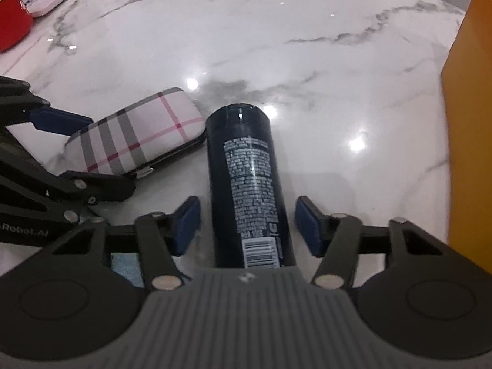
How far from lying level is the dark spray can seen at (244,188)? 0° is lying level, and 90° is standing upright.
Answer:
3°
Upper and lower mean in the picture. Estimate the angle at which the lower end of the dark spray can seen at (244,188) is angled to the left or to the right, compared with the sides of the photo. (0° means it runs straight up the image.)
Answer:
7° right
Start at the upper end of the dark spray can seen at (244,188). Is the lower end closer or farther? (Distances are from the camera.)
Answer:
closer
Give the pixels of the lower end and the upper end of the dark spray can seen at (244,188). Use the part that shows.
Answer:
(254,272) and (233,104)
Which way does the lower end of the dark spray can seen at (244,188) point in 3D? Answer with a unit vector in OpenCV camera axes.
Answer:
[0.12, 0.90, -0.42]
